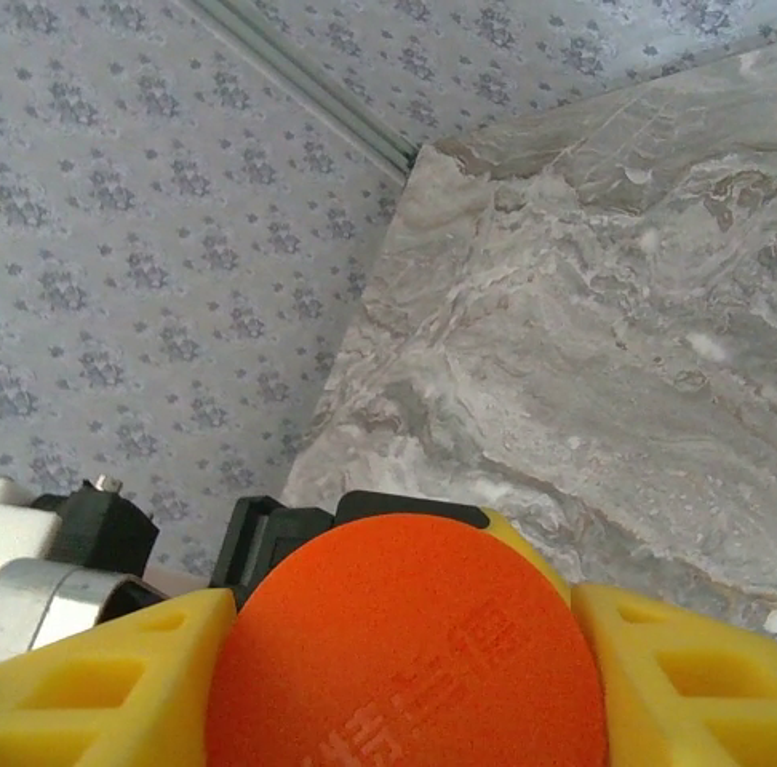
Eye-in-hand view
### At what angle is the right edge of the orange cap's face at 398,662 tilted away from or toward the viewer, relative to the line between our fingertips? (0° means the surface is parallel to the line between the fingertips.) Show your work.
Normal (right, down, forward): [-0.09, -0.45, -0.89]
Line between the fingertips: [1.00, -0.02, -0.01]
Result: toward the viewer by 4 degrees

